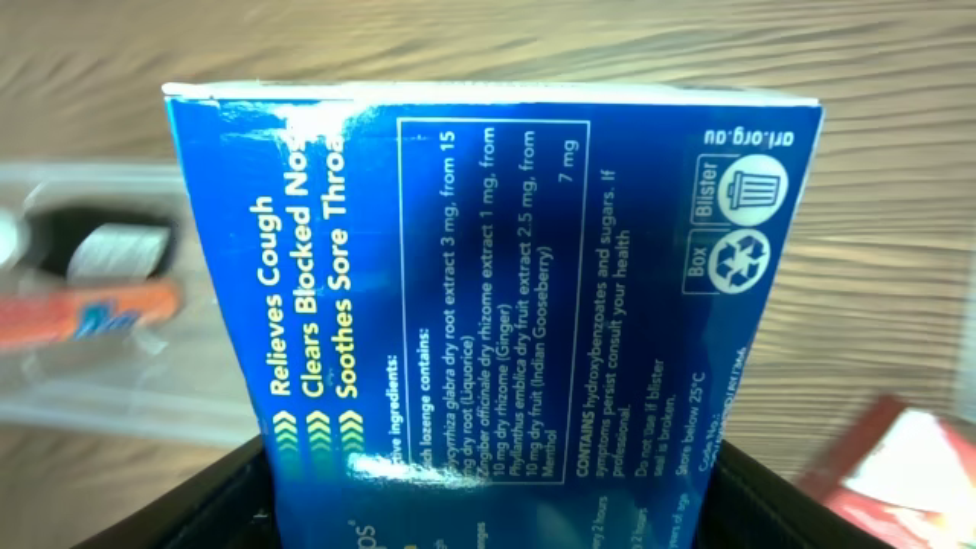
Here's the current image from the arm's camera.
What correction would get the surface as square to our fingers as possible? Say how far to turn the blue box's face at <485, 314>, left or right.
turn it 1° left
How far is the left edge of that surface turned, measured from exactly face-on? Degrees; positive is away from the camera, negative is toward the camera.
0
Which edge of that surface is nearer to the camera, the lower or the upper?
upper
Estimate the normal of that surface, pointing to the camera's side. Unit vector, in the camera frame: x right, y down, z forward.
[0.01, 0.33, -0.94]
